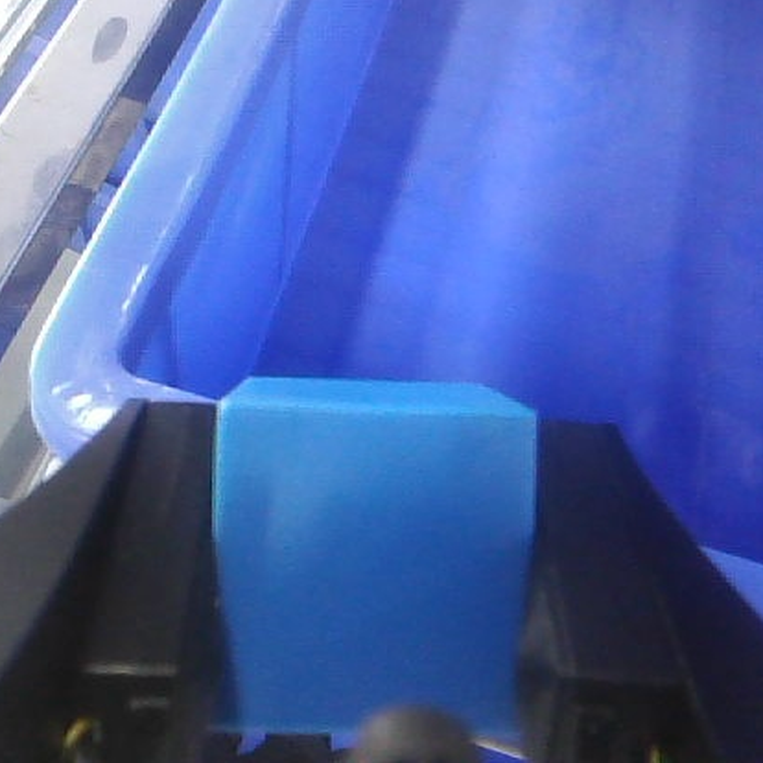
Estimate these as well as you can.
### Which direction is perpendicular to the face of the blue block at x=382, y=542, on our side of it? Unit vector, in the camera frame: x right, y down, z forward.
x=0.09, y=0.15, z=-0.98

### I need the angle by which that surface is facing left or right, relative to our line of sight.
5 deg right

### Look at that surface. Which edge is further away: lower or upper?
lower

